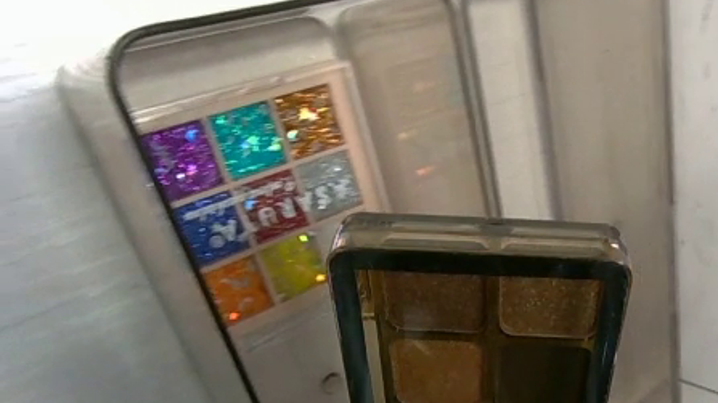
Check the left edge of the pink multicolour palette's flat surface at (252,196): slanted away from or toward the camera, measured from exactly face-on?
toward the camera

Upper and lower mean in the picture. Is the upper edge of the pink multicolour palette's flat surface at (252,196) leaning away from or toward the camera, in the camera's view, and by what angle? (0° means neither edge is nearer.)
6 degrees toward the camera

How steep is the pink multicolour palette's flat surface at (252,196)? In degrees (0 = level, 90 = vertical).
1 degree

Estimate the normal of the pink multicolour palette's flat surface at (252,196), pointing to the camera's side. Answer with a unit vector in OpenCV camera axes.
x=0.50, y=0.11, z=-0.86

